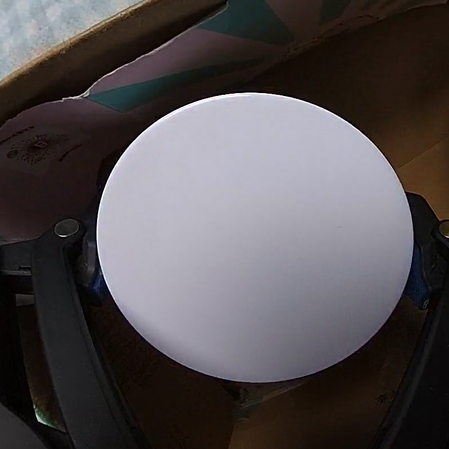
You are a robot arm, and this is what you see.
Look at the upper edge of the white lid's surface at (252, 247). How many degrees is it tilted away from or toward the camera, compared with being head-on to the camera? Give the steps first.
Normal (right, down, forward): x=-0.10, y=0.06, z=-0.99
Result: 7° toward the camera
